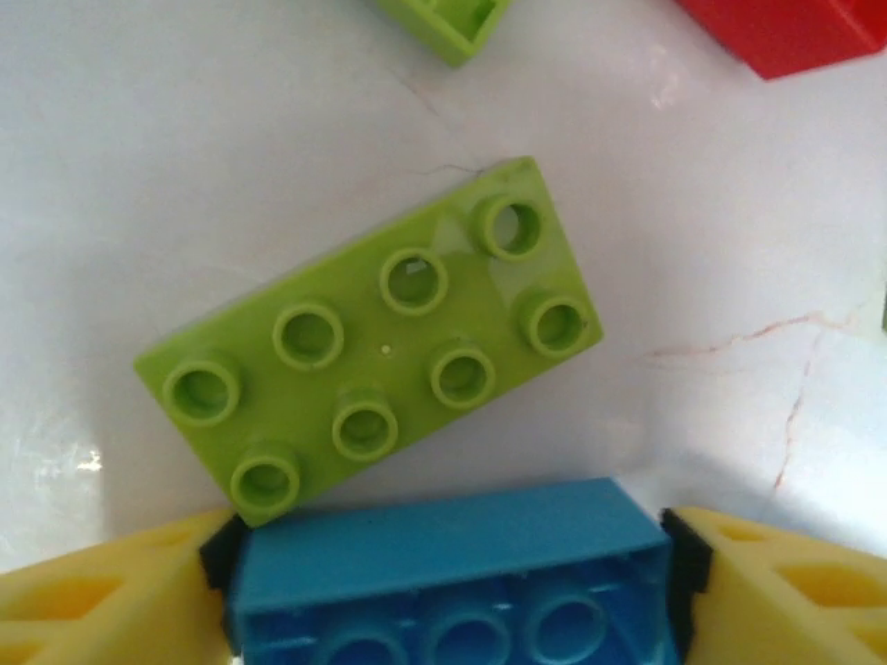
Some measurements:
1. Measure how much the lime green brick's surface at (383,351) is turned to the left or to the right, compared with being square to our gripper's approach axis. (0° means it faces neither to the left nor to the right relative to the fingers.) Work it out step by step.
Normal (right, down, forward): x=0.18, y=0.26, z=-0.95
Fingers: x=0.01, y=-0.43, z=0.90
Result: 11 degrees right
